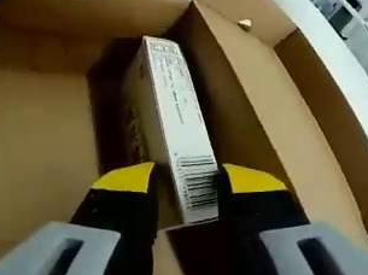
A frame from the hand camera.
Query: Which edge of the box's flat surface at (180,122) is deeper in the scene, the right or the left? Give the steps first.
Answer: Normal (right, down, forward): x=0.42, y=-0.40, z=-0.81
Result: right
